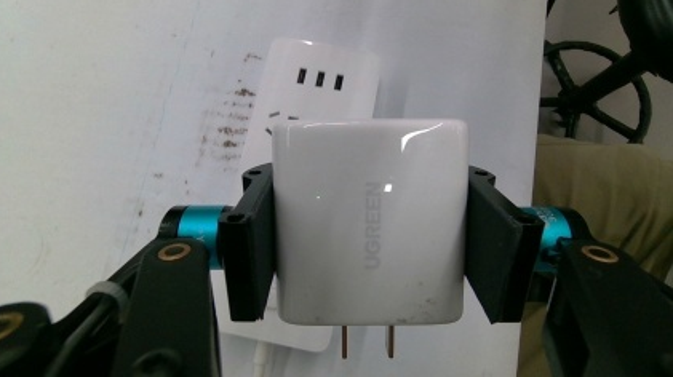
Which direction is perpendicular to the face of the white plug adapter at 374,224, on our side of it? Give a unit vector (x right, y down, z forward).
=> x=-0.04, y=0.12, z=-0.99
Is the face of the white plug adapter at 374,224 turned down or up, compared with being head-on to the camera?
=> down
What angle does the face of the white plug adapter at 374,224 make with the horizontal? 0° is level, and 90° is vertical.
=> 18°
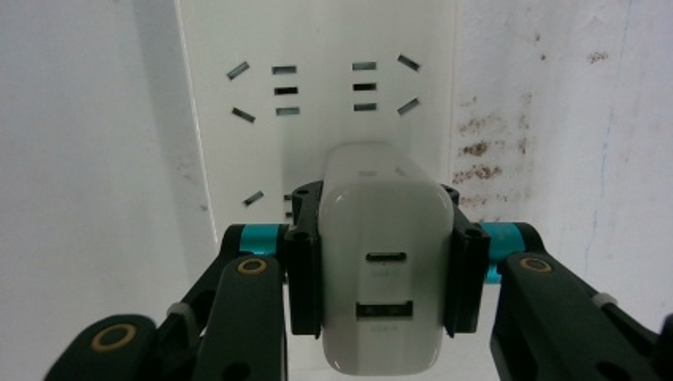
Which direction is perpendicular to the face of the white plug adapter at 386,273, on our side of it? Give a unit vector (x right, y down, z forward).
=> x=0.07, y=0.27, z=-0.96
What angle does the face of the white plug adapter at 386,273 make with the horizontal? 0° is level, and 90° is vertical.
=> 2°
